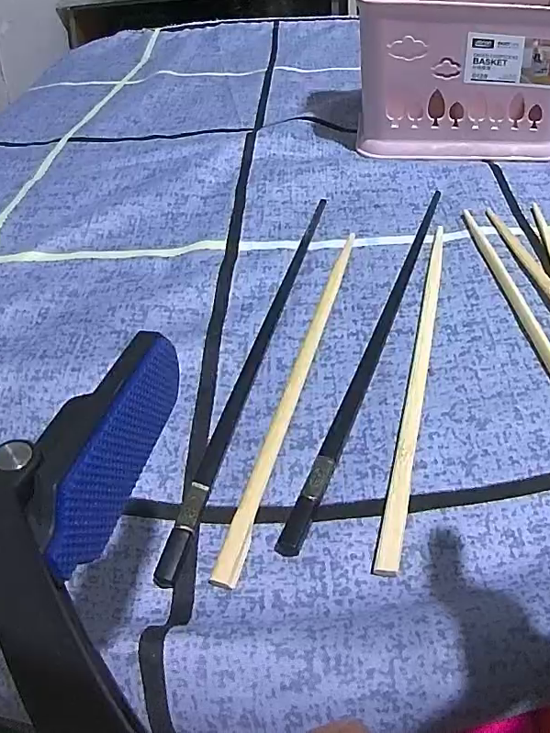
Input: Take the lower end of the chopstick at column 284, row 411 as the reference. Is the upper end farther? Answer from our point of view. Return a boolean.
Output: True
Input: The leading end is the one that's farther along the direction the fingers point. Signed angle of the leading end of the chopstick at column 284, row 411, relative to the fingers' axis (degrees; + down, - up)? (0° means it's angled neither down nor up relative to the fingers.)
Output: -13
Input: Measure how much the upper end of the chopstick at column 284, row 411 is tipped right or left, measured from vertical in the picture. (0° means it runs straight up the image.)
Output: Right by 21 degrees
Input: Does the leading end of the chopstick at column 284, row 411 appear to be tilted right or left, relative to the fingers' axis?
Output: Right
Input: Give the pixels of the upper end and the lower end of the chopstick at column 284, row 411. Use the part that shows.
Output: column 352, row 233 and column 218, row 586
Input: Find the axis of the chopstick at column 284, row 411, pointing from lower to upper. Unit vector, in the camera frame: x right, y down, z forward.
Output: (0.31, -0.72, 0.63)
